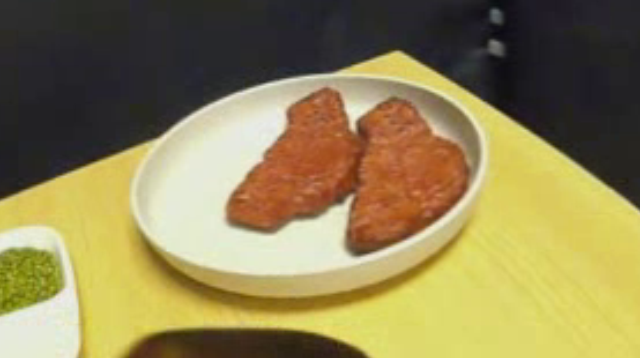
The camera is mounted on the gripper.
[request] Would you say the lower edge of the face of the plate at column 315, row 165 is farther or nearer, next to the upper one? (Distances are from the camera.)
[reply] Nearer
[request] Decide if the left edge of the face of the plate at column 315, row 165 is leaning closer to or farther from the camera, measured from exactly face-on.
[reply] Farther
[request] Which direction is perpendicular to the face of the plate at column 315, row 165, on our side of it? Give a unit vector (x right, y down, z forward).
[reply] (-0.26, -0.73, -0.63)
